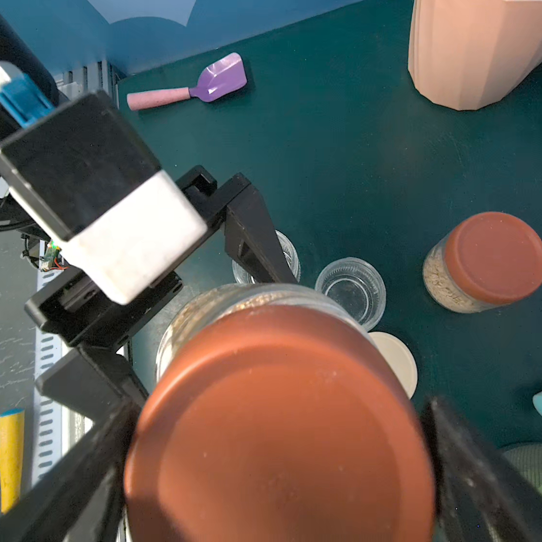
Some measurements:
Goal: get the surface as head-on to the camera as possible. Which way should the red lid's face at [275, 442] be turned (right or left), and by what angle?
Turn it right by 2°.
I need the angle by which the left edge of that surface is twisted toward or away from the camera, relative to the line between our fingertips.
Away from the camera by 3°.
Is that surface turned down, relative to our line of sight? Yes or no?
Yes.
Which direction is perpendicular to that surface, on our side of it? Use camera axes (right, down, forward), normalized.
[-0.04, 0.11, -0.99]
